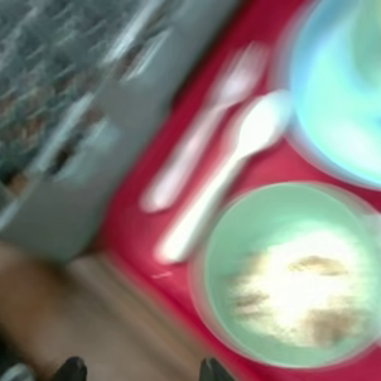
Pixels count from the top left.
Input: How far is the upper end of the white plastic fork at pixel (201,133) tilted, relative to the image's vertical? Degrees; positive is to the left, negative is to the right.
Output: -33
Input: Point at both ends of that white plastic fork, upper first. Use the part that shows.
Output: (261,43) and (148,213)
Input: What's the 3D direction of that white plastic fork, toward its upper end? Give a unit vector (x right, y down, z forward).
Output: [0.55, -0.83, 0.06]
